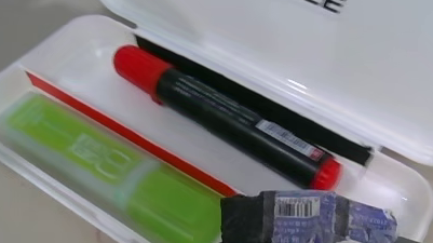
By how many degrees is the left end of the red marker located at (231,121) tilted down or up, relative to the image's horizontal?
up by 31 deg

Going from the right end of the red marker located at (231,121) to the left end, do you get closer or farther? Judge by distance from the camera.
farther

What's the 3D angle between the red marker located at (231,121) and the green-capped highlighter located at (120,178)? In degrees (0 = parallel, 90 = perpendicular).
3 deg

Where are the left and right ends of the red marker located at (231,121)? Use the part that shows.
(115,52) and (335,184)

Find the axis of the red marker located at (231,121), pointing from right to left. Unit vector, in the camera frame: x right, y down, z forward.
(-0.75, -0.44, 0.49)

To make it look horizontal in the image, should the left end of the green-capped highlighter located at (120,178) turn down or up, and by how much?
turn it down by 33 deg

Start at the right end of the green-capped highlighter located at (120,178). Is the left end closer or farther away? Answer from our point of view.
farther away

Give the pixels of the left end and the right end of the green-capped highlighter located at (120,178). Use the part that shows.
(7,106) and (215,239)

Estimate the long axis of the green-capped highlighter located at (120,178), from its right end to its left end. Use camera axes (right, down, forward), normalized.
(-0.78, -0.40, 0.49)

